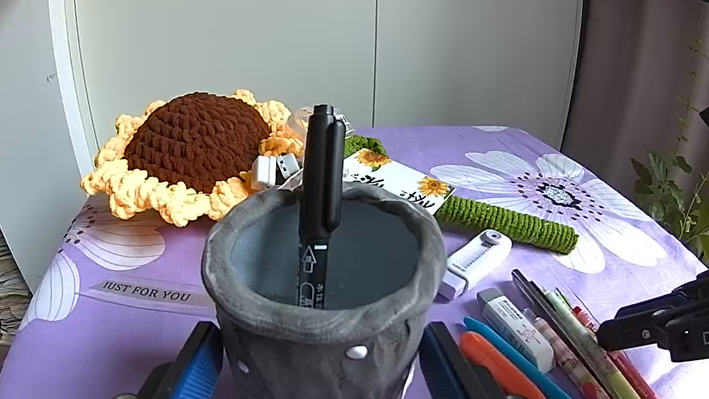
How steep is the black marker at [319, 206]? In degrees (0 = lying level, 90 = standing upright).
71 degrees
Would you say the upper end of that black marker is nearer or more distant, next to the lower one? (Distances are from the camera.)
nearer
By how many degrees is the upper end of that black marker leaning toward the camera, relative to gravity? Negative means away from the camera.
-18
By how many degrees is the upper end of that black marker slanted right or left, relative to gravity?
6 degrees right
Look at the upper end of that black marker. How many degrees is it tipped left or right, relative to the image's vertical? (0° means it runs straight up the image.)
6 degrees right
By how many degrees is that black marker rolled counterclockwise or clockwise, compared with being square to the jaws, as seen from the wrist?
5 degrees clockwise
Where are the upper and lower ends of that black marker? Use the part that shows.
[329, 104] and [309, 308]
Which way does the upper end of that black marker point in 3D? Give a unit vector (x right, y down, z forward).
x=0.12, y=-0.98, z=-0.17
